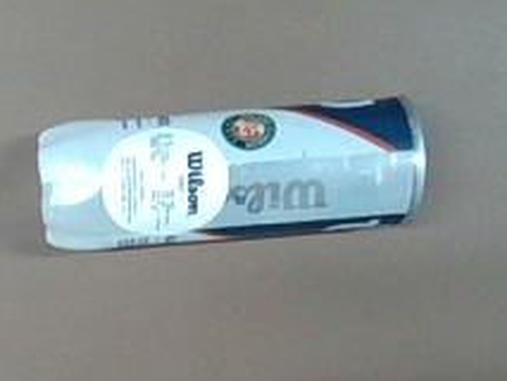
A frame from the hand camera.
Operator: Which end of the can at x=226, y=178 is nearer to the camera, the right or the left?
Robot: The left end.
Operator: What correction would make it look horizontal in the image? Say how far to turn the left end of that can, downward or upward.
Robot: Turn it upward by 5°.
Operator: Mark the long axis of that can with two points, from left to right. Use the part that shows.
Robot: x=41, y=194 and x=425, y=160
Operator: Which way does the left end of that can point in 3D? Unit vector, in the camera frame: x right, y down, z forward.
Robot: [-0.98, 0.07, -0.18]
